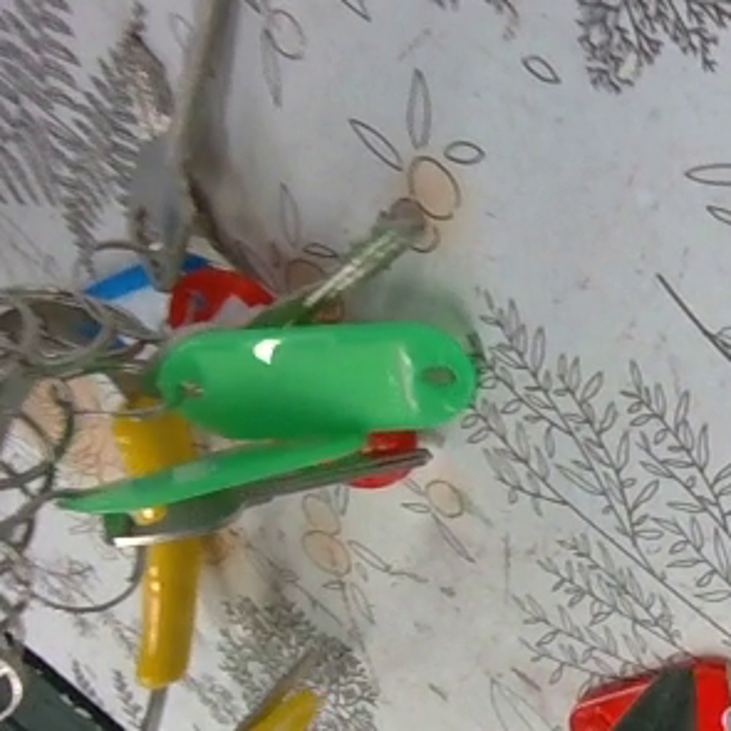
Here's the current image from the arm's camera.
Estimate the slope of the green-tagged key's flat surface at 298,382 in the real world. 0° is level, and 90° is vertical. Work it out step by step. Normal (right, down, forward): (-0.23, 0.31, -0.92)
Up: (-0.66, 0.37, -0.65)
Result: 29 degrees
